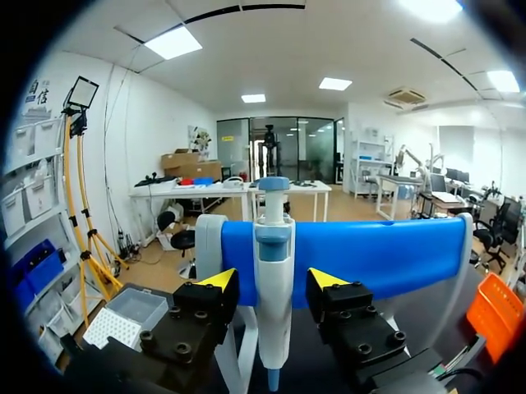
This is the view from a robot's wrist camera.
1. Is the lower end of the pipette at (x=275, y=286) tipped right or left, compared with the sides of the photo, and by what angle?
0 degrees
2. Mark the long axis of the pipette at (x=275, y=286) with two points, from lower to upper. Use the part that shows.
(x=274, y=391) and (x=274, y=176)
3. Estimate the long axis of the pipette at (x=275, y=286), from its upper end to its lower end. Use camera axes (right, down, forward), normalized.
[0.01, 1.00, -0.05]
